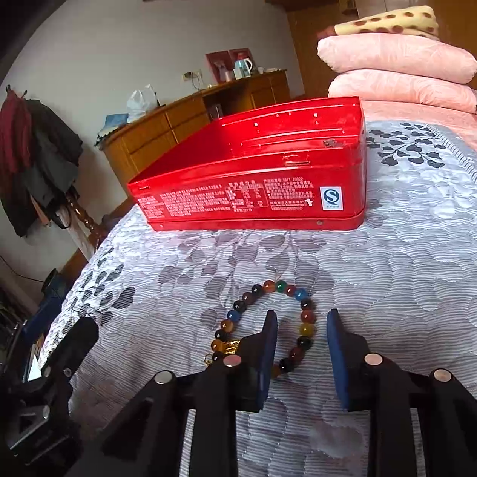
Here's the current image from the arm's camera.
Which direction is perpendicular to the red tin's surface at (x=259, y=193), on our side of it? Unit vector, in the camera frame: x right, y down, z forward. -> (-0.39, 0.68, -0.62)
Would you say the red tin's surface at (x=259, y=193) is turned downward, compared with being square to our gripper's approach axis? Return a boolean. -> True
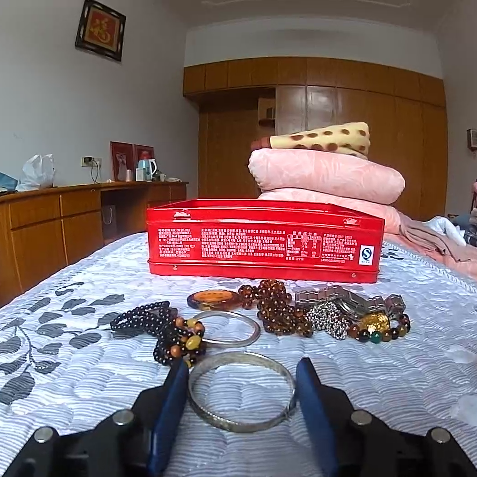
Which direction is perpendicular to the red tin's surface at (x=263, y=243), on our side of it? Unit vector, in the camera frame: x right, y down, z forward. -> (-0.06, 0.17, -0.98)
